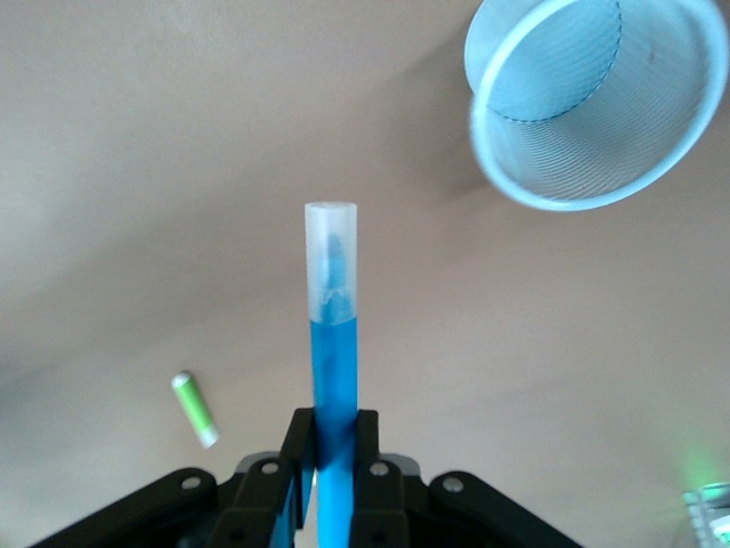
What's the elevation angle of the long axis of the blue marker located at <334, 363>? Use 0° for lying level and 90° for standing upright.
26°
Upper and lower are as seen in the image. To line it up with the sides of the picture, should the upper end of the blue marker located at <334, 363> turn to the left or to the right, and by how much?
Turn it right by 1°
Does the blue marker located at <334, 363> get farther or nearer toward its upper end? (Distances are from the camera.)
Nearer
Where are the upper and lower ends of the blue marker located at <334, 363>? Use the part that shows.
<331, 202> and <337, 547>
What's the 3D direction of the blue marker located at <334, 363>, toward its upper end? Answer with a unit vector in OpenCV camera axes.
x=0.00, y=-0.97, z=-0.24
